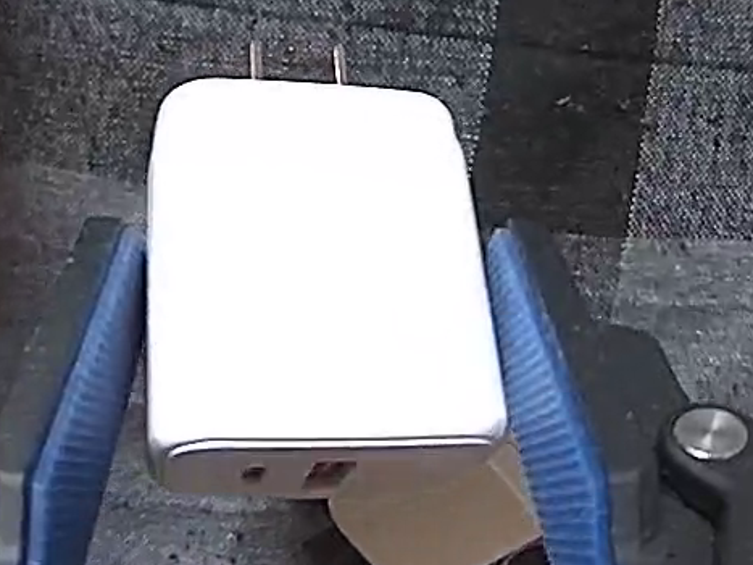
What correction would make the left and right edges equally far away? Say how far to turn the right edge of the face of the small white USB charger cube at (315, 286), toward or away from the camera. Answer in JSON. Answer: {"turn": "toward", "degrees": 5}
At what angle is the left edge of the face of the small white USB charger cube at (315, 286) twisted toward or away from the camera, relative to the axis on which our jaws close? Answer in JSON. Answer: {"direction": "toward", "degrees": 5}
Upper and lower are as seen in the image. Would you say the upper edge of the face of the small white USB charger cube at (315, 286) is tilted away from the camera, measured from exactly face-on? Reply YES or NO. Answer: YES
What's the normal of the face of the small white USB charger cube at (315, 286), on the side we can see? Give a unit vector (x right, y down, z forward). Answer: x=0.14, y=-0.37, z=-0.92
